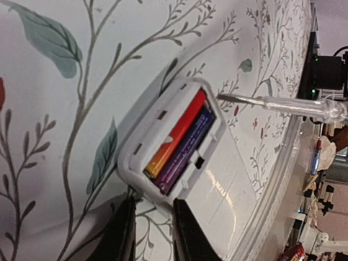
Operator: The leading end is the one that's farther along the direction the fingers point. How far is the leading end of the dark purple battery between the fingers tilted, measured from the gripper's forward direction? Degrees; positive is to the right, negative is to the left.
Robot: 36
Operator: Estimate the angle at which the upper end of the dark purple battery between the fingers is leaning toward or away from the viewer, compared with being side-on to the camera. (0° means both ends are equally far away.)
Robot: away by 21 degrees
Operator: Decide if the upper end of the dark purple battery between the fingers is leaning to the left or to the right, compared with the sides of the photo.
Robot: right
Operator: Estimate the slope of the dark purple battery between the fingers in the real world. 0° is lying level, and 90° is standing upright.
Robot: 1 degree
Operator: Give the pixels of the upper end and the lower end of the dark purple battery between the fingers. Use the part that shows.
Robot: (209, 109) and (159, 191)
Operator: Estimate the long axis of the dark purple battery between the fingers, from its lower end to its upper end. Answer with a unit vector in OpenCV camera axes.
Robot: x=0.50, y=-0.77, z=0.39
